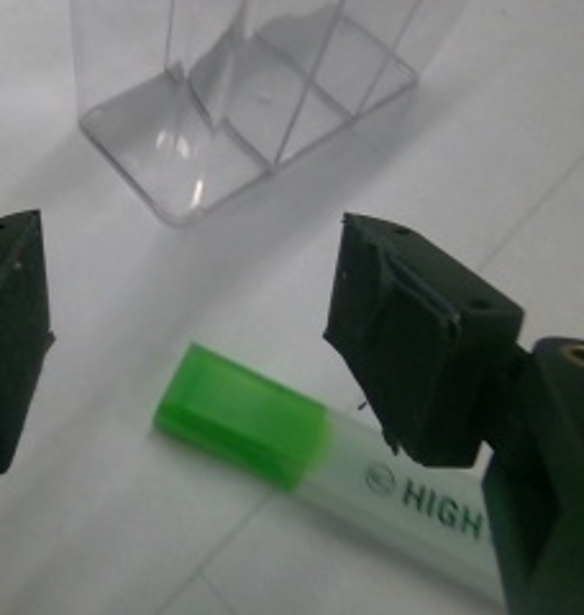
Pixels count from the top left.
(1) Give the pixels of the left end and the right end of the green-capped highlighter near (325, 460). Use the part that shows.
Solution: (173, 377) and (517, 565)
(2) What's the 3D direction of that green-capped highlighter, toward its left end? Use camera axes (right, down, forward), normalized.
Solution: (-0.89, -0.46, -0.05)
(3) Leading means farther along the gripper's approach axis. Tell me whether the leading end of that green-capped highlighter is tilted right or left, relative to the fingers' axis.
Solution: left
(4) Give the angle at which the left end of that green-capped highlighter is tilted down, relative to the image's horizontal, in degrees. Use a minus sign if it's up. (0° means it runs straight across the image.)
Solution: -29
